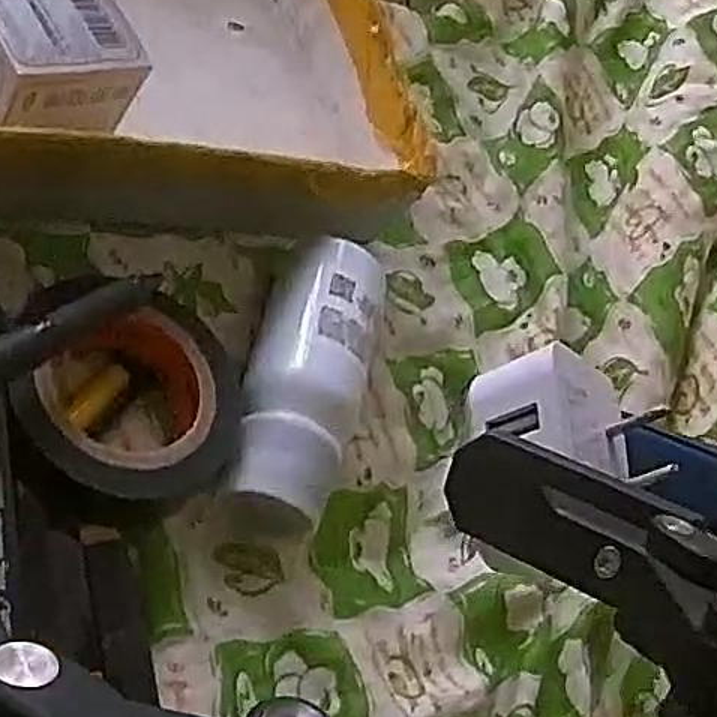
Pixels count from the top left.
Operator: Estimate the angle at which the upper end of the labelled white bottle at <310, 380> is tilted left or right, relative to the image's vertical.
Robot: 14° right
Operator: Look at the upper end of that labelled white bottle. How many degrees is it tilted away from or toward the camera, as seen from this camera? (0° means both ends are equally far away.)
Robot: 30° away from the camera
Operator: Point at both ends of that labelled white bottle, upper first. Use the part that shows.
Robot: <340, 239> and <270, 520>
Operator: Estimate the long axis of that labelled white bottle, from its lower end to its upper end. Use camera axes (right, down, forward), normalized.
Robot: [0.18, -0.84, 0.51]
